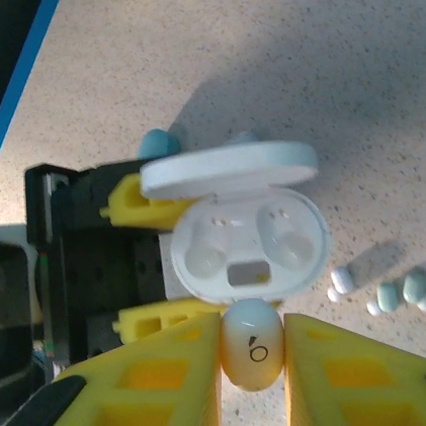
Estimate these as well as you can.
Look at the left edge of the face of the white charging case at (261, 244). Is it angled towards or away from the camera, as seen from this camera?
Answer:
away
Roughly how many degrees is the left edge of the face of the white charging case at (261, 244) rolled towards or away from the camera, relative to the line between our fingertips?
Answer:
11° away
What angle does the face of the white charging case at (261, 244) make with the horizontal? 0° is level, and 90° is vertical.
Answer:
17°
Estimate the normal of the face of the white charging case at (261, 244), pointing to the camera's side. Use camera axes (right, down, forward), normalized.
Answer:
[-0.28, -0.12, -0.95]
